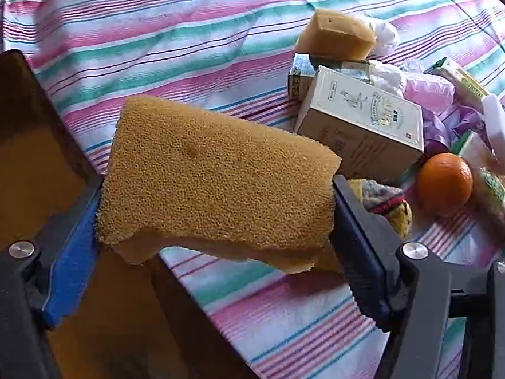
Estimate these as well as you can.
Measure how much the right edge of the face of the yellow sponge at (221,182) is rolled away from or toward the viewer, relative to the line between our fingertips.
1 degree away.
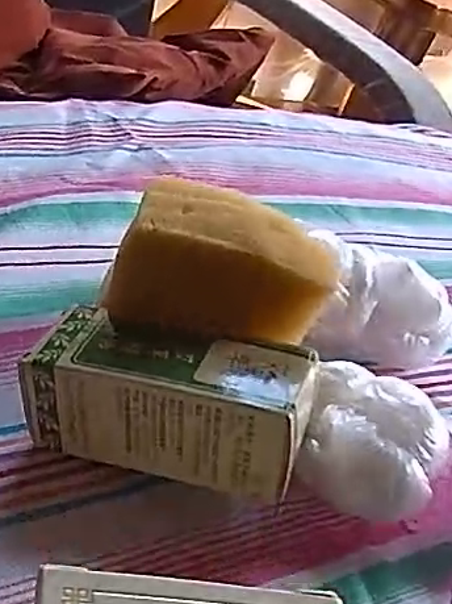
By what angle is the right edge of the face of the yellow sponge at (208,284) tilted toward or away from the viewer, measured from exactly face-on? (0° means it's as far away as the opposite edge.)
9 degrees toward.
